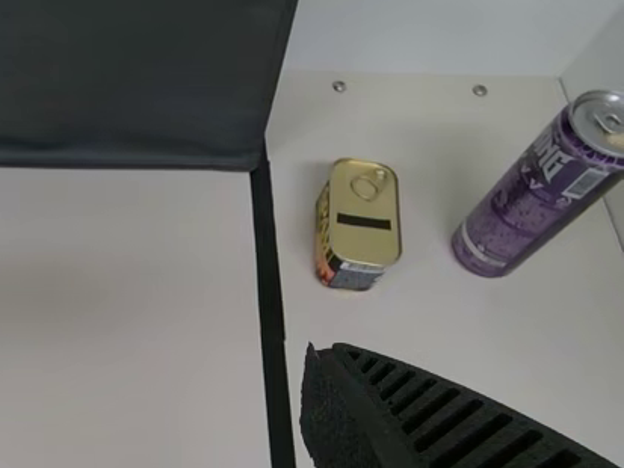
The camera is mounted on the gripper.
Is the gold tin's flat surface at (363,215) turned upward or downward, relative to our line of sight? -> Up.
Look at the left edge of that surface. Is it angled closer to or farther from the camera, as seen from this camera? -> Closer.
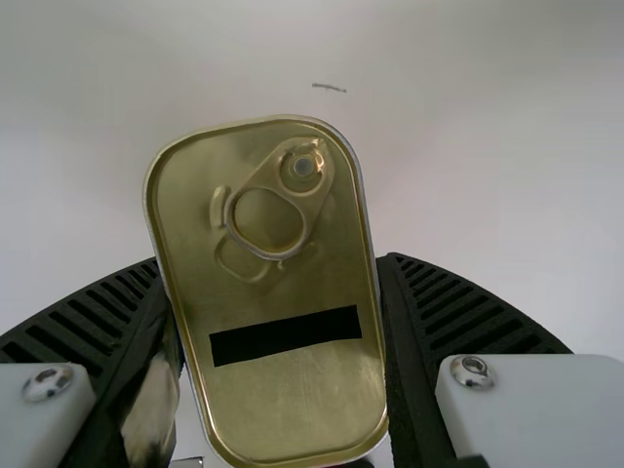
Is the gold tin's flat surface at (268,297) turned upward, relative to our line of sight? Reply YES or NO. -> NO
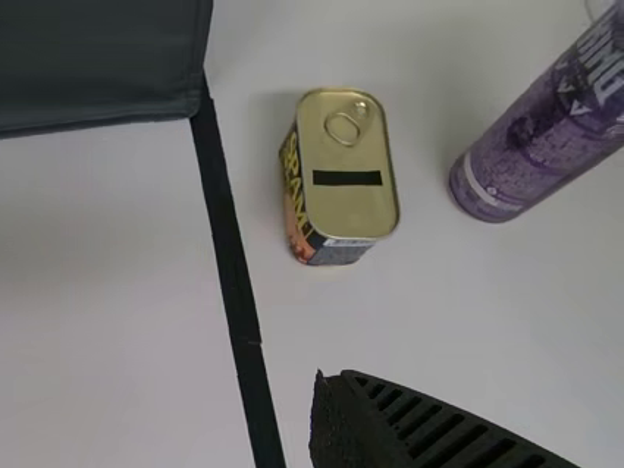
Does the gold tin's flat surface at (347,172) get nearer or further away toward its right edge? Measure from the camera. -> Further away.
